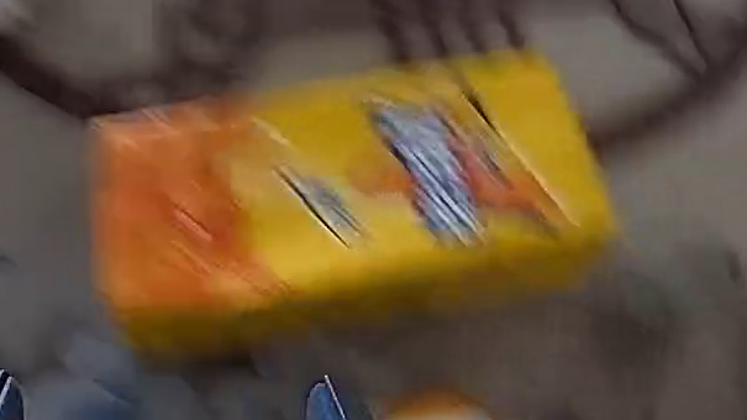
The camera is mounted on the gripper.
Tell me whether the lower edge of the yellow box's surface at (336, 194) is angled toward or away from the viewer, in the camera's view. Toward.
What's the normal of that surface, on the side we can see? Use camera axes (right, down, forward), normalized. [0.07, -0.41, -0.91]
